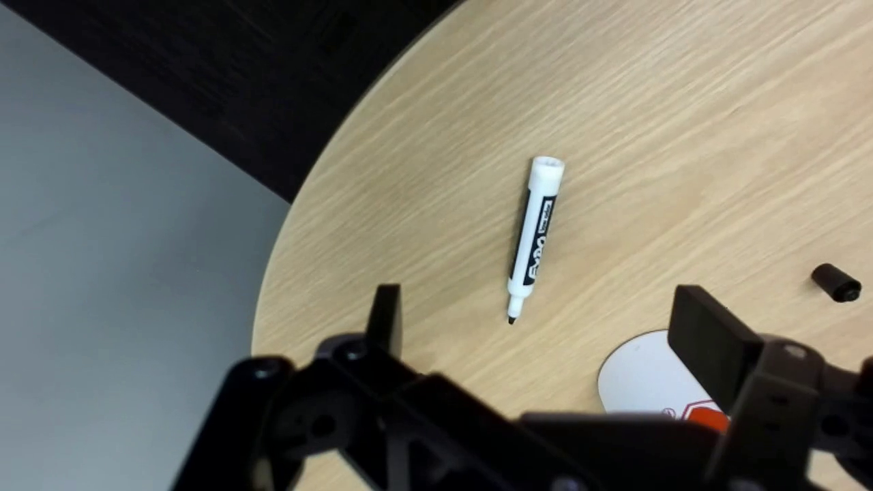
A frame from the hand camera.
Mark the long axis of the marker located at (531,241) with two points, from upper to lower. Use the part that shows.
(550,157) and (512,324)
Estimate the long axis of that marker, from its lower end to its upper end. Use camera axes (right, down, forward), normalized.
x=0.10, y=-0.85, z=-0.51
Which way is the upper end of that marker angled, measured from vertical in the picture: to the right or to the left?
to the right
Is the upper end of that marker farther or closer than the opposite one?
closer
